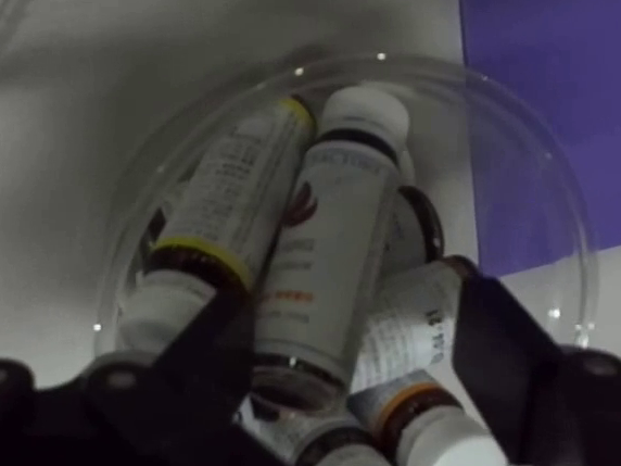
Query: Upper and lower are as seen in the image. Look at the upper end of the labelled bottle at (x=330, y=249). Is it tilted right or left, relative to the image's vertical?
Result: Right.
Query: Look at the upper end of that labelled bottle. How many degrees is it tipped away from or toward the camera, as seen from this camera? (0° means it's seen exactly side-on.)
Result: 38 degrees away.
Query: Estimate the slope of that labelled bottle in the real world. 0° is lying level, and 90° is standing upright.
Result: 41 degrees.
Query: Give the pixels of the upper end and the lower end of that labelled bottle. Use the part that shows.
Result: (x=373, y=87) and (x=287, y=410)
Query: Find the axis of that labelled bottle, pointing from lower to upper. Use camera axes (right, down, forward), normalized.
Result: [0.22, -0.77, 0.60]
